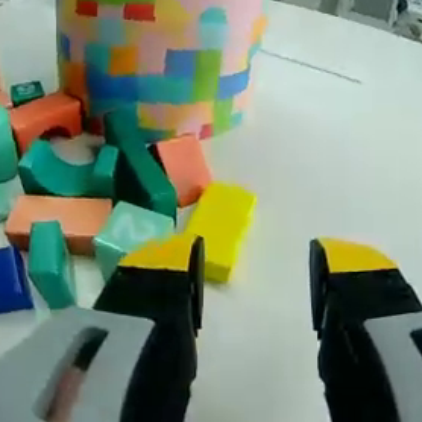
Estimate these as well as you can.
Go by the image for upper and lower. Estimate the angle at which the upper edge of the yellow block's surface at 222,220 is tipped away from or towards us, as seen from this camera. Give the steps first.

Normal (right, down, forward): [0.11, -0.67, -0.74]
Result: 41 degrees away.

